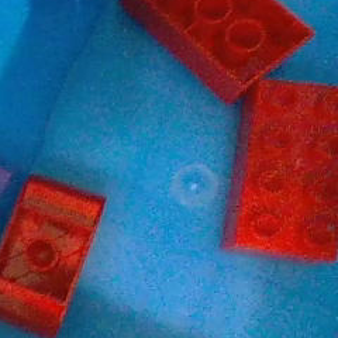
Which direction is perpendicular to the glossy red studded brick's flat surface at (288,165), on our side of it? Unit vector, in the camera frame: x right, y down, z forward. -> [0.18, -0.24, -0.95]
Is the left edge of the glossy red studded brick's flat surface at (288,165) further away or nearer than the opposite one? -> Nearer.
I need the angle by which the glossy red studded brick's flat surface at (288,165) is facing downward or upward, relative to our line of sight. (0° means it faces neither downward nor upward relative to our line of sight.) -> Up by 15 degrees.
